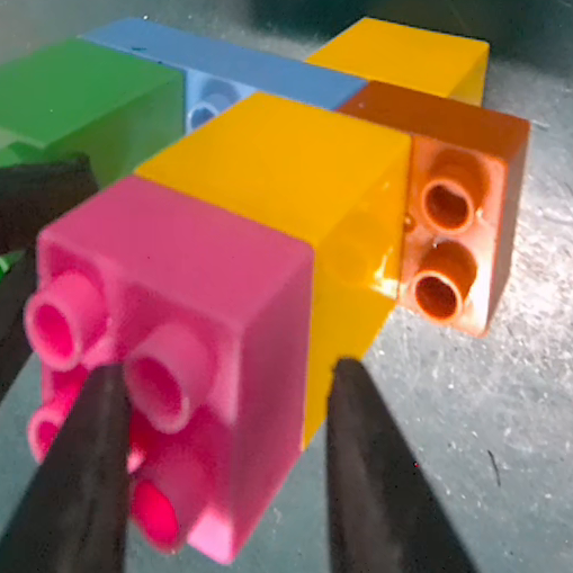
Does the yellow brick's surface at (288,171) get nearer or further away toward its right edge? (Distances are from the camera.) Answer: Further away
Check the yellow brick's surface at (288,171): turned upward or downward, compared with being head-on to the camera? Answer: Upward
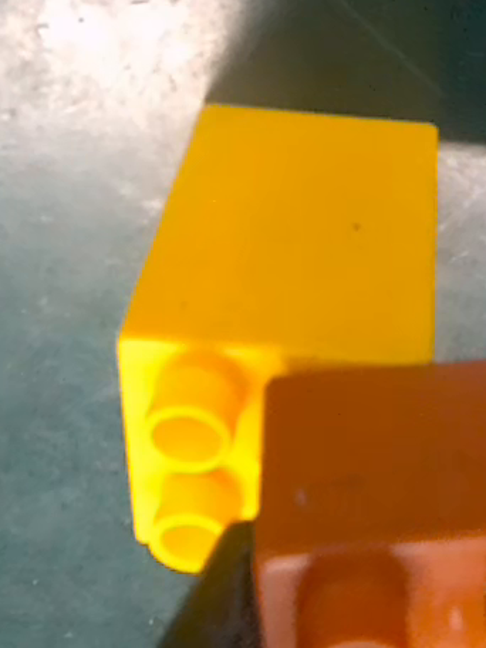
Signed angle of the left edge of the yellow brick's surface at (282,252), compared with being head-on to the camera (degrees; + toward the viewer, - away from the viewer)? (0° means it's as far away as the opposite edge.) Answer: 2
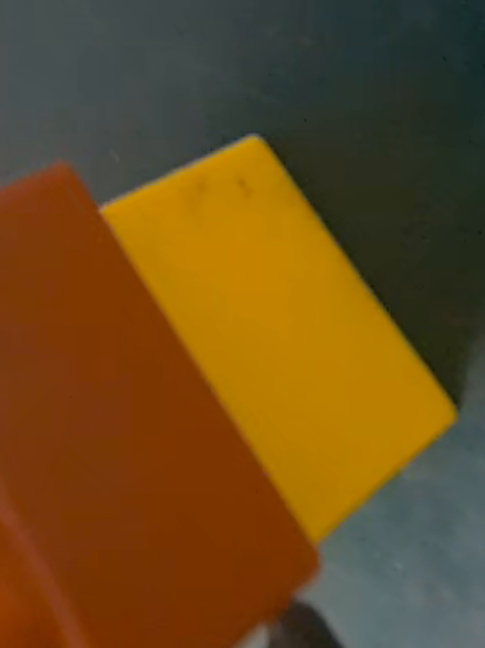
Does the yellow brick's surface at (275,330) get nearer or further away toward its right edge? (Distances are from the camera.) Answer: Further away
